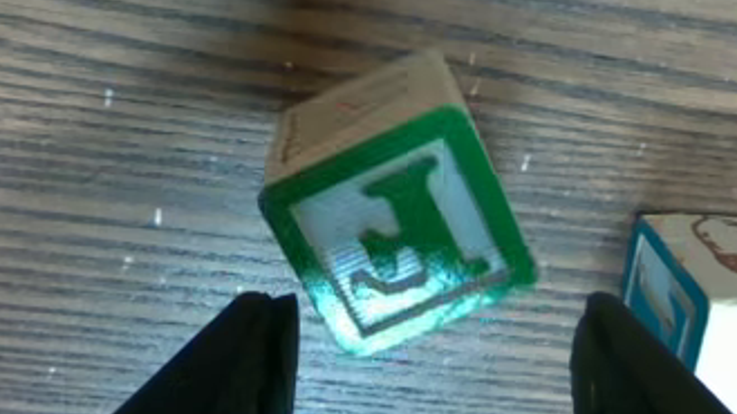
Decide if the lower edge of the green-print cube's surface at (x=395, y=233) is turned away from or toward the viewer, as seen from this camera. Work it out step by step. Normal (right, down, forward): x=0.00, y=0.31, z=-0.95
Result: away
